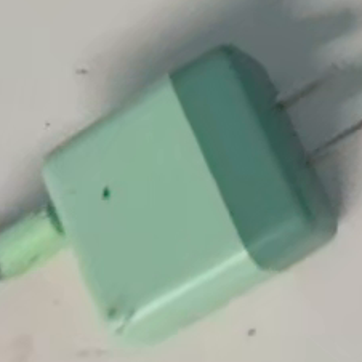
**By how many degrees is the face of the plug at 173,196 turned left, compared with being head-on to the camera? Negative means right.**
21

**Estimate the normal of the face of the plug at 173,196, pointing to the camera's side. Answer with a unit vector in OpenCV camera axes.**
x=-0.35, y=-0.05, z=-0.94

